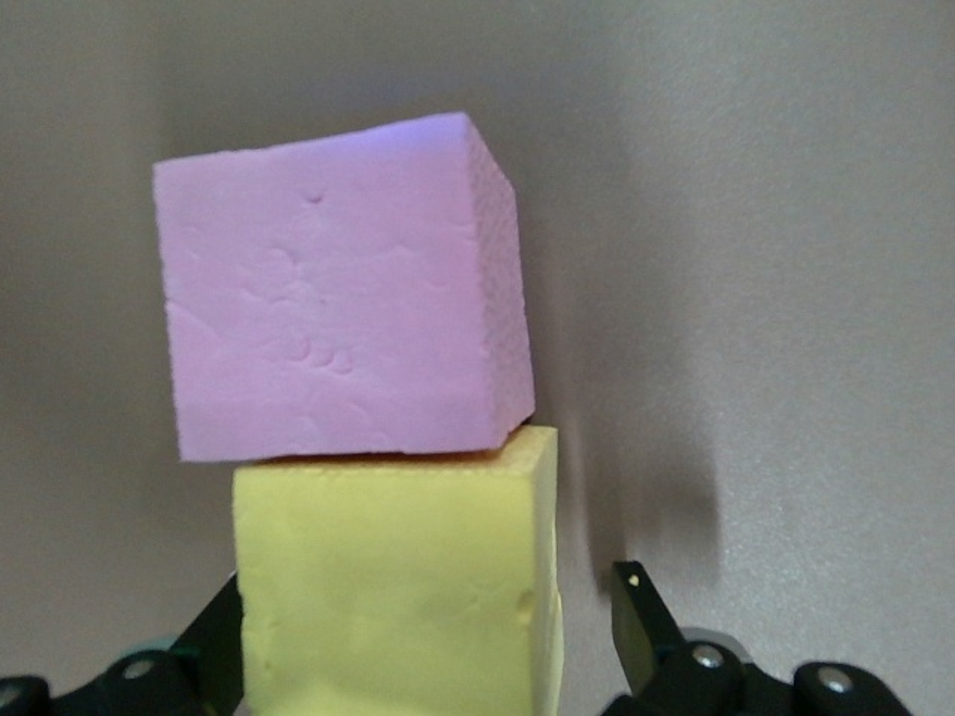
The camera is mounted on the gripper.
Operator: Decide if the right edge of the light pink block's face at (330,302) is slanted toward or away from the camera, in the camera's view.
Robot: Toward
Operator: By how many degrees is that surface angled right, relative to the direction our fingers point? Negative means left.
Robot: -10
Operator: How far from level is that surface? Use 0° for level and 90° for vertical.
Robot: 2°
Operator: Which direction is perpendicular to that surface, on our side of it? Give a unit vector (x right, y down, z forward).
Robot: [-0.17, 0.01, -0.99]
